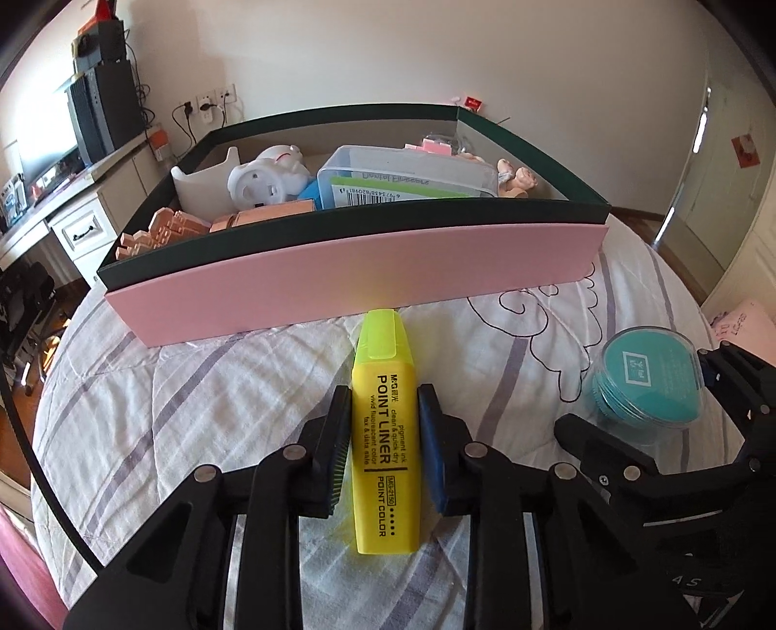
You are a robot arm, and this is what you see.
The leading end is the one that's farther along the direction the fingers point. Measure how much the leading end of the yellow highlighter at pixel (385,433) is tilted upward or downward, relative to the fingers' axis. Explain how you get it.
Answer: Ends: upper (382,309); lower (388,554)
Axis, lower to upper (right, down, forward): x=-0.03, y=-0.83, z=0.56
Fingers: x=-0.03, y=-0.25, z=0.97
Result: 42 deg upward
